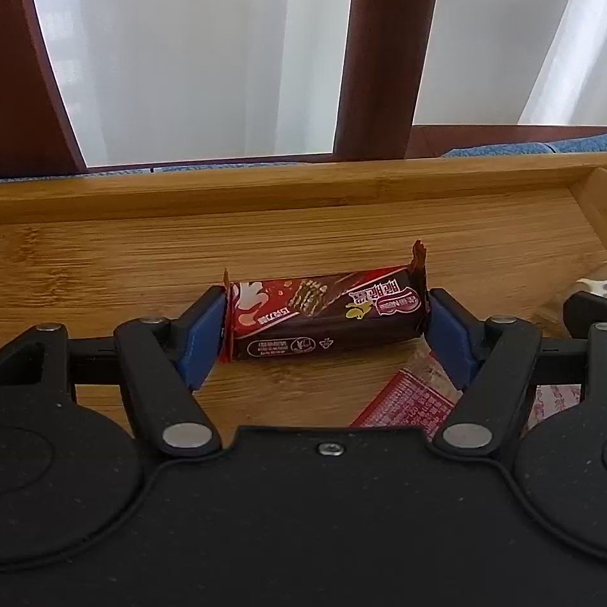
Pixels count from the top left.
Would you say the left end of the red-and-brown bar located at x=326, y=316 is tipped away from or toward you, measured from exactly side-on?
Toward
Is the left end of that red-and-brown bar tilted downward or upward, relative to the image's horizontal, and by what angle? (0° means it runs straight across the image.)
7° down
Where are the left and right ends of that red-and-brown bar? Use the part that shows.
x=217, y=326 and x=435, y=300
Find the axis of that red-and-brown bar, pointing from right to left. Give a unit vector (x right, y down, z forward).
x=-0.99, y=0.11, z=-0.10
